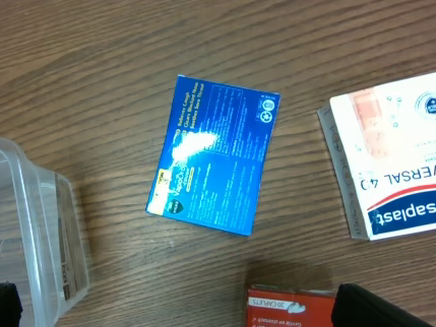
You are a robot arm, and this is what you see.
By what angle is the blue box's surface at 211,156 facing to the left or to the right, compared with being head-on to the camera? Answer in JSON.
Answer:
{"direction": "right", "degrees": 1}
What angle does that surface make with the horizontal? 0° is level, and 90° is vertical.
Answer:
1°
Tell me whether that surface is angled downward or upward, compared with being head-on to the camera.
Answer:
up
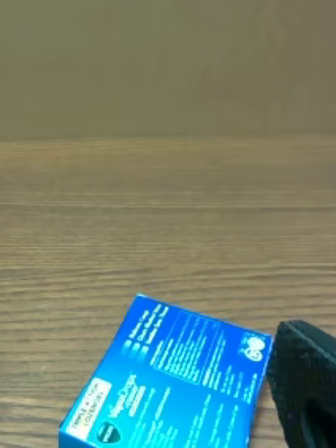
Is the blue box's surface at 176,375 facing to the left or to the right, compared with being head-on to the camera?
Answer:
right
